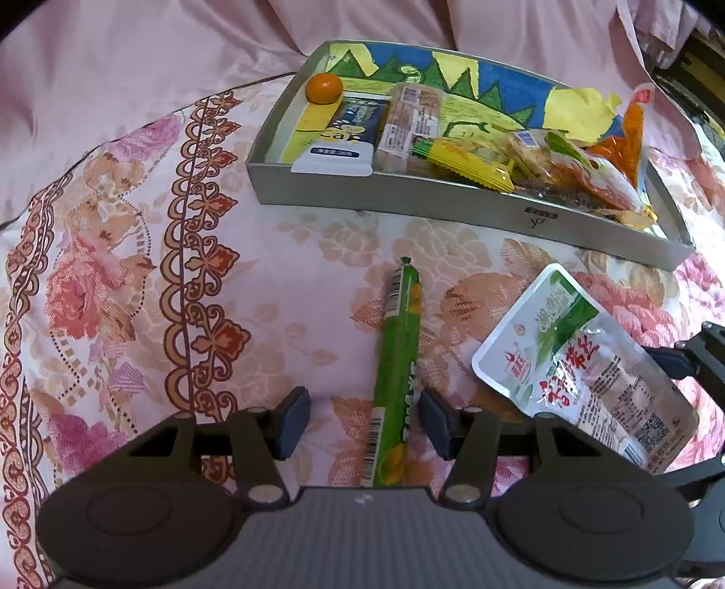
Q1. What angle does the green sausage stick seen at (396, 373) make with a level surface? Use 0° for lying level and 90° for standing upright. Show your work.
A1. Ends: upper (408, 257); lower (380, 488)
Axis, lower to upper (right, down, forward): [0.14, -0.88, 0.45]
Up: [0.06, -0.47, -0.88]
Result: 1 degree

